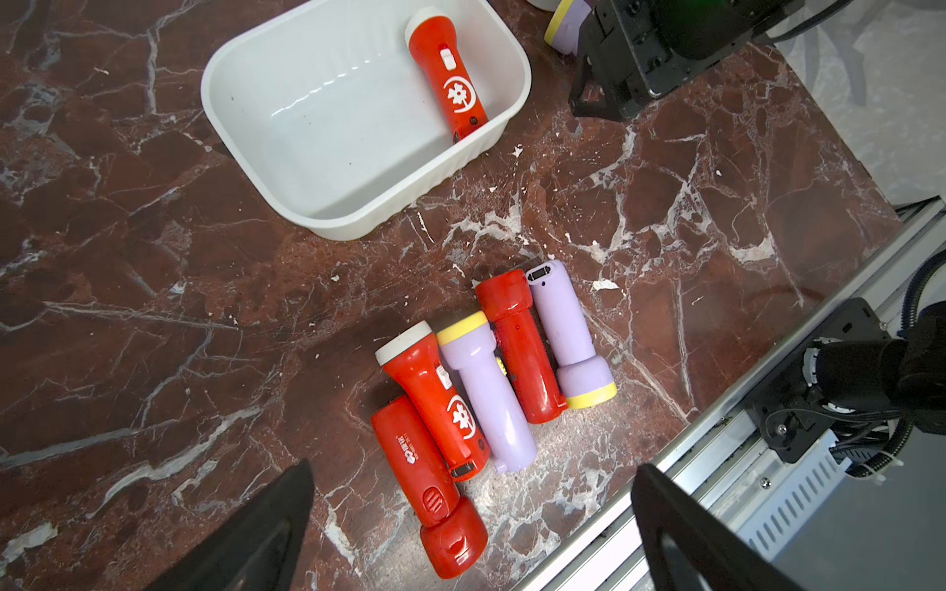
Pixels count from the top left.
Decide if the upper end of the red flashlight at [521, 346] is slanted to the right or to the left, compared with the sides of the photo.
to the left

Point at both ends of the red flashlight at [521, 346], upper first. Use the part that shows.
[497, 276] and [548, 421]

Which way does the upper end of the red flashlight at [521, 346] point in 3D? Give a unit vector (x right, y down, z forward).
x=-0.34, y=-0.94, z=0.04

